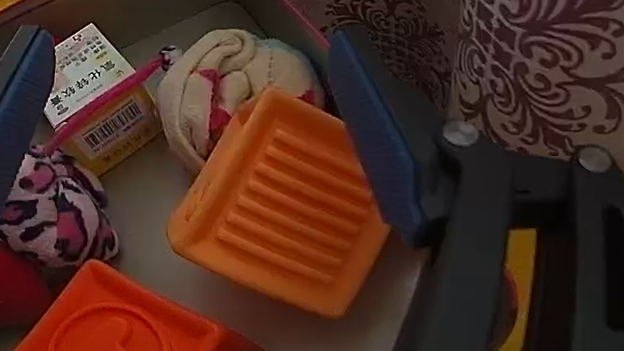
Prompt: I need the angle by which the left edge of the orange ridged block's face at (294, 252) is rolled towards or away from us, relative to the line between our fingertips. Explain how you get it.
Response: Normal (right, down, forward): (0.29, -0.03, -0.96)
Line between the fingertips: (0.97, -0.06, 0.23)
Result: 3 deg towards

